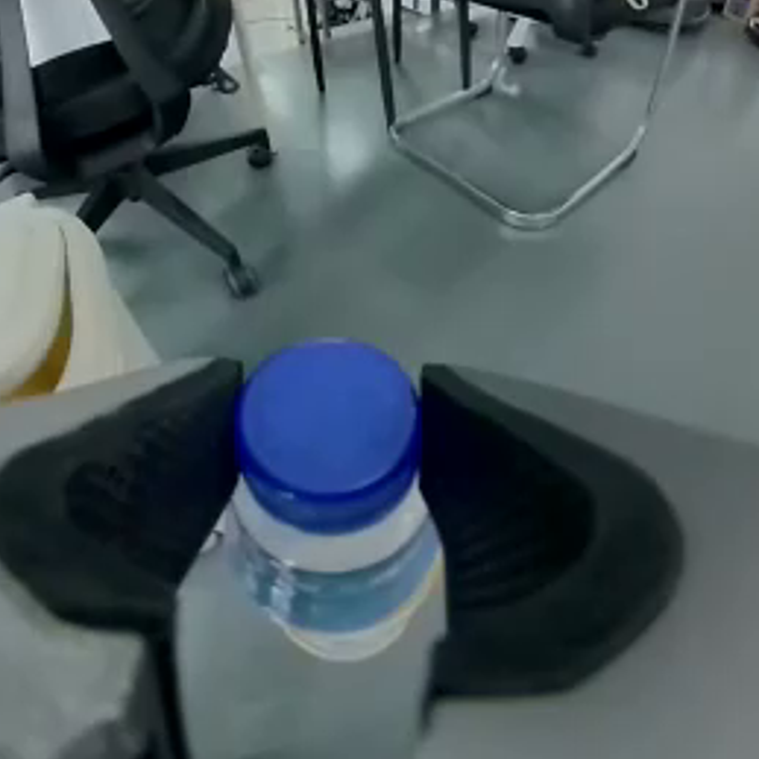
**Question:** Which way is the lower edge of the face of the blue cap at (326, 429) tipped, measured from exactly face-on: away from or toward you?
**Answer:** Toward

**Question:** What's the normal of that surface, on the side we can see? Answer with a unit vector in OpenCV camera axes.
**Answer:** (0.10, -0.36, -0.93)

